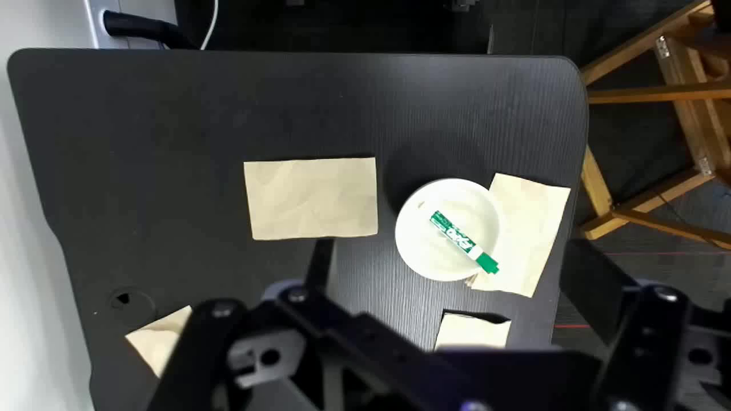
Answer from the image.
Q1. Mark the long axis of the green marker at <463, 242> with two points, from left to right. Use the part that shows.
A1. <432, 214> and <496, 272>

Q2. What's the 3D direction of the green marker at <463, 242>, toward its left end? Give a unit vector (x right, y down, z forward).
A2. [-0.72, -0.67, 0.21]

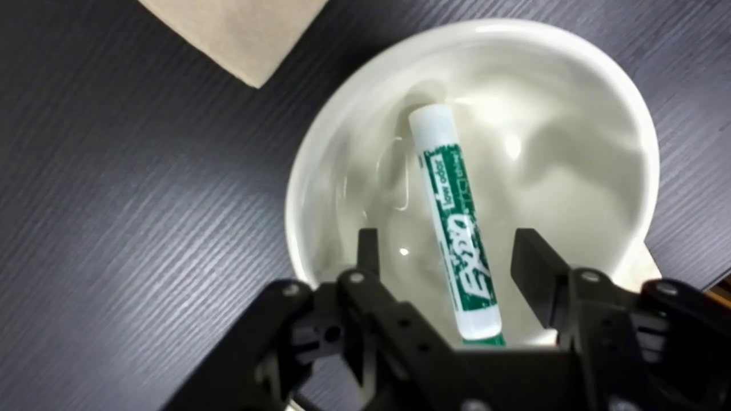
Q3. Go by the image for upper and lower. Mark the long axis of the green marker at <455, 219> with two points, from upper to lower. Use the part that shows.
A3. <429, 105> and <482, 339>

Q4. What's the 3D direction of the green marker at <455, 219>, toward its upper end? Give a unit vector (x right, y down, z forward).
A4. [-0.21, -0.98, 0.04]

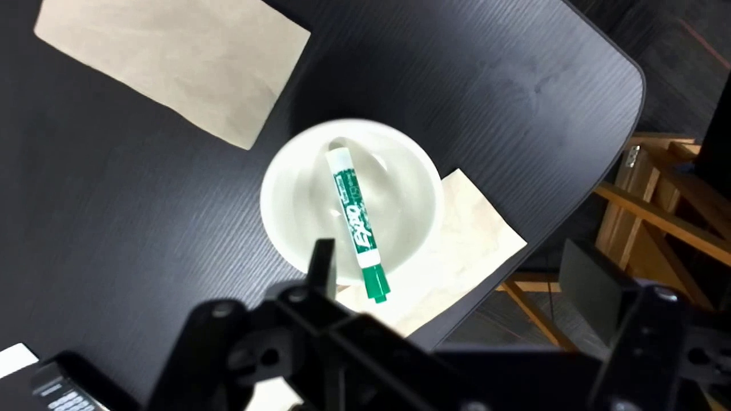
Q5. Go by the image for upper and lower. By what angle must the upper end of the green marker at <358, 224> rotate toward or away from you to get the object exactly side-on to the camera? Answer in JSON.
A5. {"turn": "away", "degrees": 7}

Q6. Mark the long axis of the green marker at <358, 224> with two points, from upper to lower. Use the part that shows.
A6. <335, 147> and <382, 302>

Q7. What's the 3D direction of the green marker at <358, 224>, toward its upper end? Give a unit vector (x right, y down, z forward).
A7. [-0.28, -0.96, -0.08]

